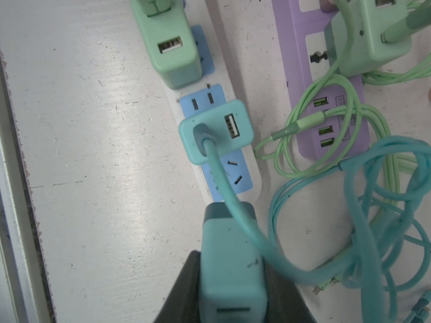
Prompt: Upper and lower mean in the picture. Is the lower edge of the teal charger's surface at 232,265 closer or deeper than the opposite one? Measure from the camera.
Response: Closer

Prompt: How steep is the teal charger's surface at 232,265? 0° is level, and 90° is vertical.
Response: 49 degrees

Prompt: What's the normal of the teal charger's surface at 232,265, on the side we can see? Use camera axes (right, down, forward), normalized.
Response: (-0.05, -0.65, -0.76)

